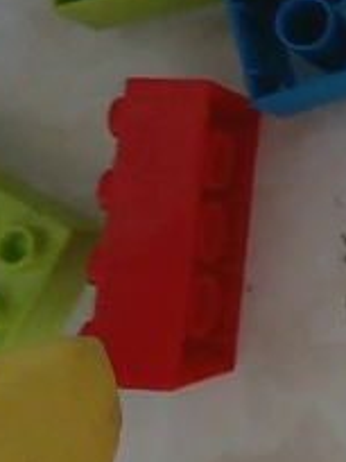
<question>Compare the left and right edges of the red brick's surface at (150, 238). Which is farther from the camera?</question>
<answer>left</answer>
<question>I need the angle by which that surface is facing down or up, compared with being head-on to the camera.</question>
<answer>up by 2°</answer>
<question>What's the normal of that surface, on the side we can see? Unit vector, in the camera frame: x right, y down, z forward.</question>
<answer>[-0.42, -0.04, -0.91]</answer>
